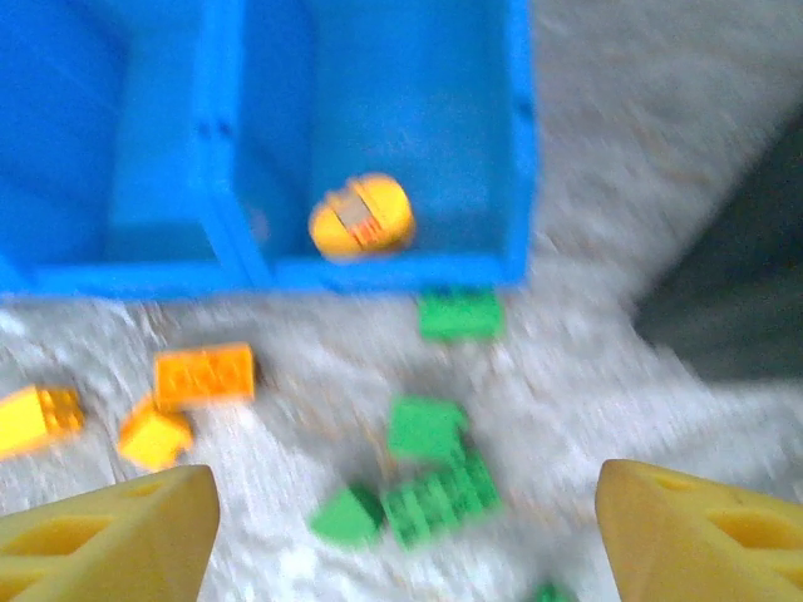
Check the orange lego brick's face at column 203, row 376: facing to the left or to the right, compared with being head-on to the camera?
to the left
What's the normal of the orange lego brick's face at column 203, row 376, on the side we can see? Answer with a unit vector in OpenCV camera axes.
(-0.12, -0.13, -0.98)
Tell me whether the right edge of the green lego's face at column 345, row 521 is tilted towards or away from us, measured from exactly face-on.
towards us
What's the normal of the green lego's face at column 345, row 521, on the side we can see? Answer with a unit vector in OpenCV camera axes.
(-0.12, -0.17, -0.98)
